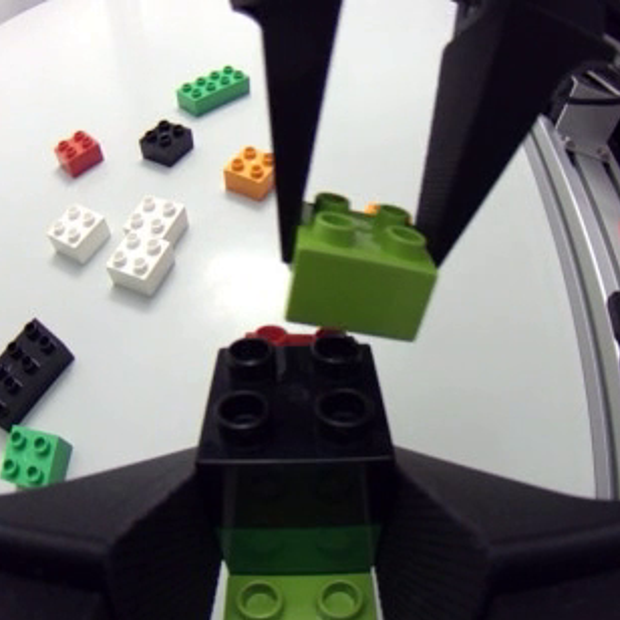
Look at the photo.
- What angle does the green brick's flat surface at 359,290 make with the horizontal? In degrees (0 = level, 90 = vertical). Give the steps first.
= Normal (right, down, forward): [-0.03, 0.55, -0.83]
Up: [0.06, -0.53, -0.84]
Result: 66°
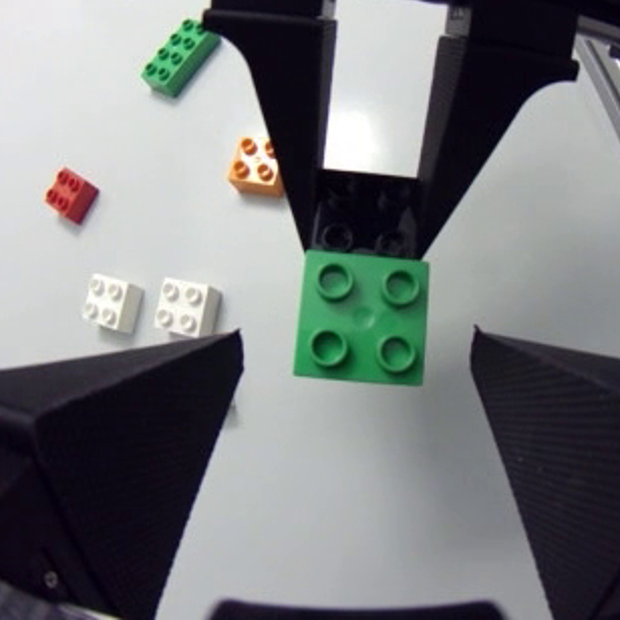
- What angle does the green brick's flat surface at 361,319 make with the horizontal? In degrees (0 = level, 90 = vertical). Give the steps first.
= Normal (right, down, forward): [-0.05, -0.08, -1.00]
Up: [-0.21, -0.16, -0.96]
Result: 11°
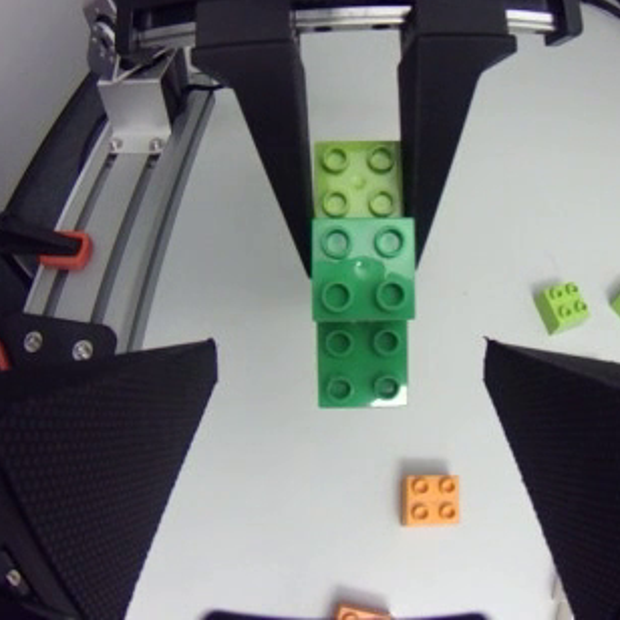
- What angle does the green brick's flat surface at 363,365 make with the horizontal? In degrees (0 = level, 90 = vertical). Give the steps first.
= Normal (right, down, forward): [-0.08, 0.16, -0.98]
Up: [0.00, -0.45, -0.89]
Result: 37°
